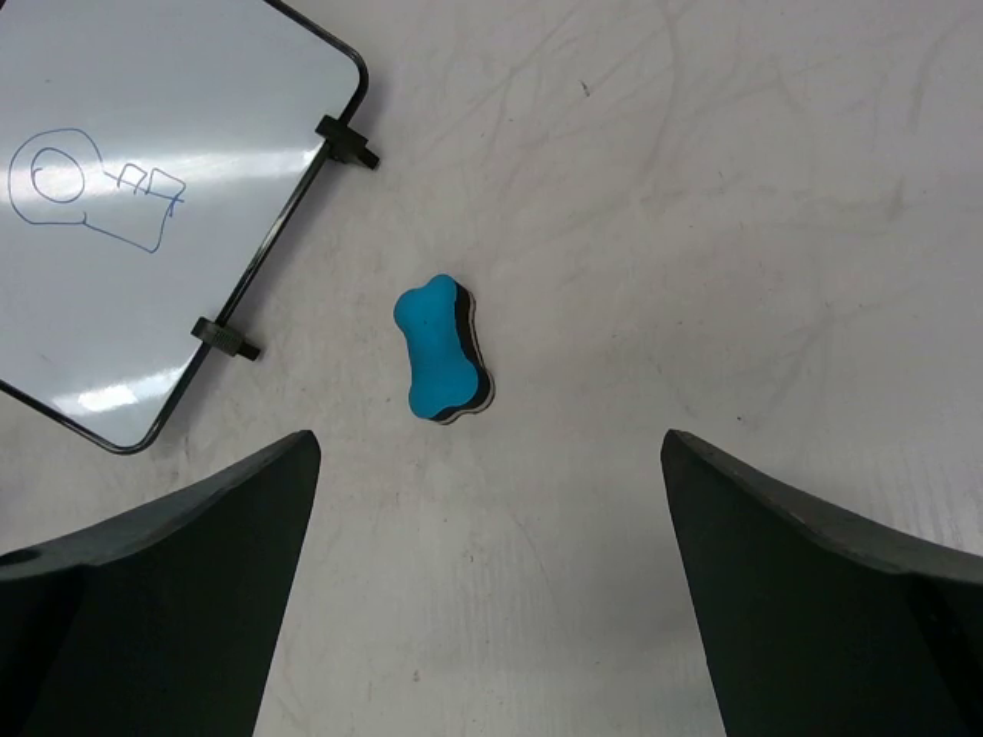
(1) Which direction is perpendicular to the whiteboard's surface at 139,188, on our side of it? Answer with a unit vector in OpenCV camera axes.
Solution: (0.08, 0.04, -1.00)
